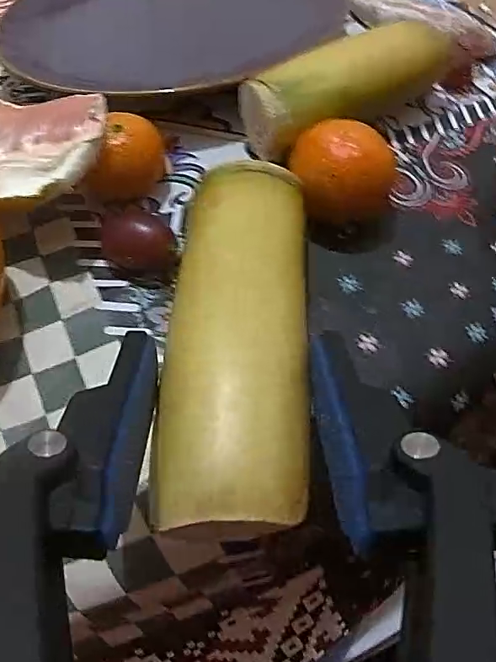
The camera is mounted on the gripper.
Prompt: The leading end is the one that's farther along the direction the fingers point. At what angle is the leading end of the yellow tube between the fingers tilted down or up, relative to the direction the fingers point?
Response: Up by 28 degrees.

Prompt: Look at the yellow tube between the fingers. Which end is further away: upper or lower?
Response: The upper end.

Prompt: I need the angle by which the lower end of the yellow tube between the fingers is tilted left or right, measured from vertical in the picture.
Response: Left by 3 degrees.

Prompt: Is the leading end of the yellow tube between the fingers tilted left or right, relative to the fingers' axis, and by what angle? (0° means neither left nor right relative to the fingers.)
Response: Right by 3 degrees.

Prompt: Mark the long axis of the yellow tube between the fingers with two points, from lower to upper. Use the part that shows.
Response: (228, 540) and (245, 161)

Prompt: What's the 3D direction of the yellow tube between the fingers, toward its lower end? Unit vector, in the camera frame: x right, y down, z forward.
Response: (-0.03, 0.82, -0.57)

